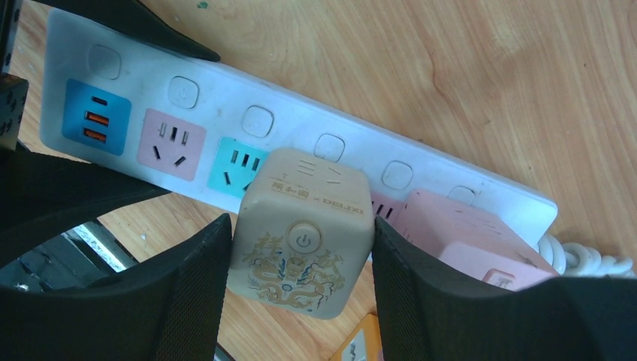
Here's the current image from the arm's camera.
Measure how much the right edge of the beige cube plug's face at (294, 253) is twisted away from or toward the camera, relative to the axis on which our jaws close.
3° toward.
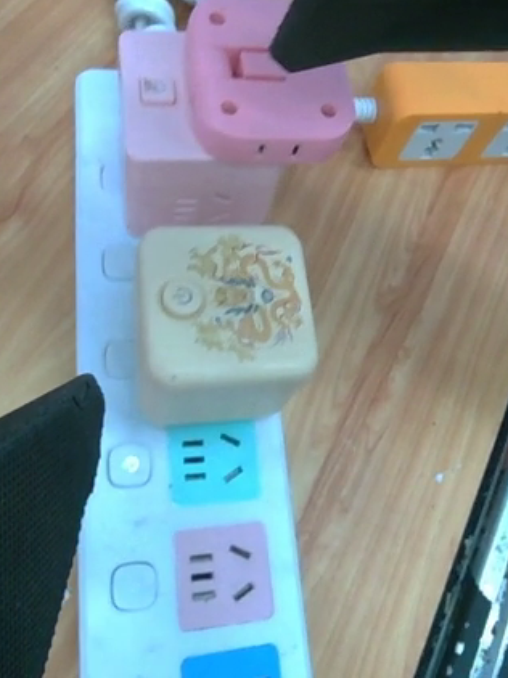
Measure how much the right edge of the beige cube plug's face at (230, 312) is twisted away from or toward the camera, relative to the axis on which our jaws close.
14° away.
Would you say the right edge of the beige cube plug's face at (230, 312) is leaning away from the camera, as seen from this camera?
Yes.
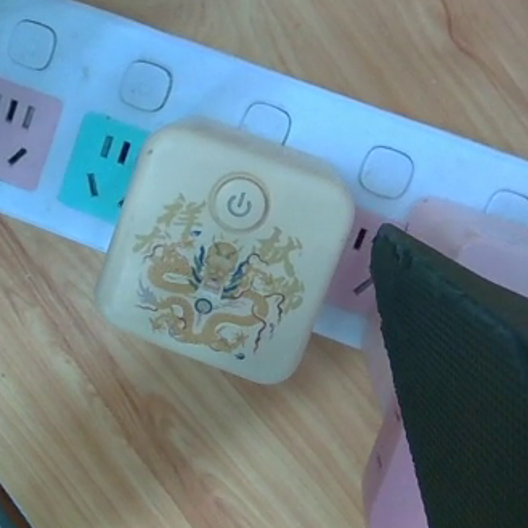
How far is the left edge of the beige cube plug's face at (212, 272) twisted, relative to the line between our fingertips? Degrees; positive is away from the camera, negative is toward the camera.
6
